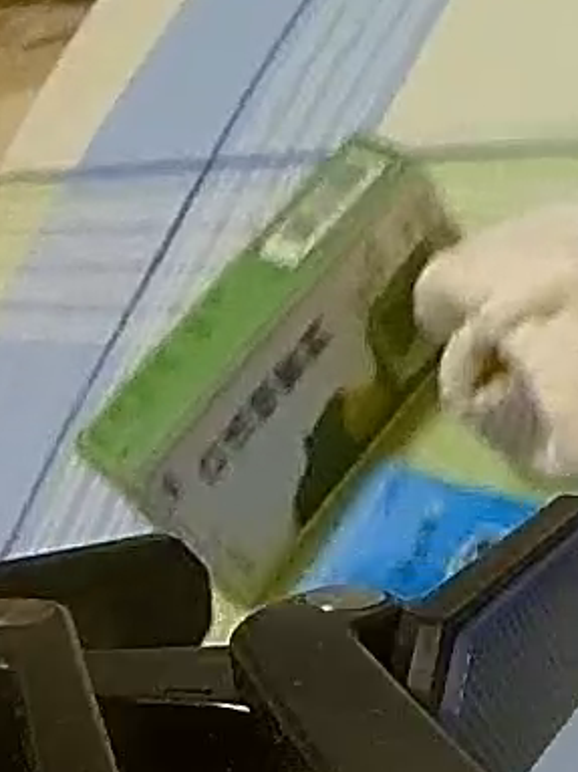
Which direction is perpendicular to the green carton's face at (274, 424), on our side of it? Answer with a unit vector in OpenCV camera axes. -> (0.57, 0.31, -0.76)
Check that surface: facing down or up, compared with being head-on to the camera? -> Down.
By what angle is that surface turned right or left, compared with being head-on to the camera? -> 36° right.
